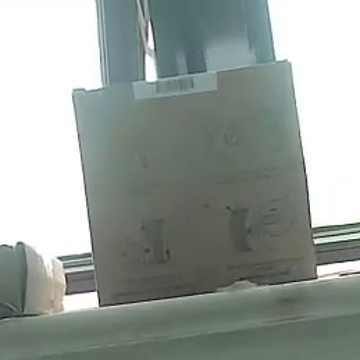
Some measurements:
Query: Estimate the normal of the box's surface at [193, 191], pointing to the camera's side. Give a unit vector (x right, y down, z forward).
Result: x=0.12, y=-0.25, z=-0.96
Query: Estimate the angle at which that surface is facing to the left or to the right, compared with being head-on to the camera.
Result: to the right by 8 degrees
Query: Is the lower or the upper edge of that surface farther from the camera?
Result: the upper edge
